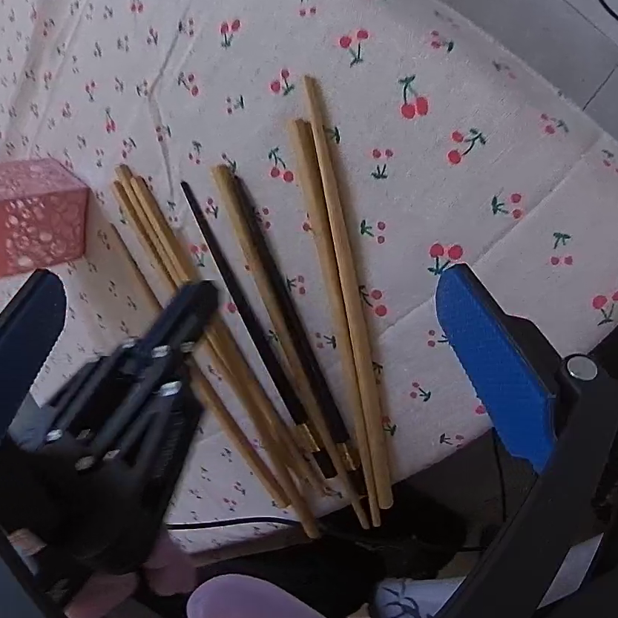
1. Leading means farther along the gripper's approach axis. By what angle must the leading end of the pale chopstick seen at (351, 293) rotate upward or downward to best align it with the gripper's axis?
Turn it down by 70 deg.
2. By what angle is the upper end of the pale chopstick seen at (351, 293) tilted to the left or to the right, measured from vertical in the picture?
Left by 10 deg.
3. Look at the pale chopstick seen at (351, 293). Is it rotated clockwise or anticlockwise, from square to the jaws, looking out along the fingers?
Anticlockwise.
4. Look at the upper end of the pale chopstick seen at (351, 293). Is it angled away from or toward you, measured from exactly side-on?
Toward.
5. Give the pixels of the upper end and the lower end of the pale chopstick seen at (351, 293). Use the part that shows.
(305, 75) and (385, 509)
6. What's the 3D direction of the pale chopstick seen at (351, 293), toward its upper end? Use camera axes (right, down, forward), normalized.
(-0.20, -0.94, -0.28)
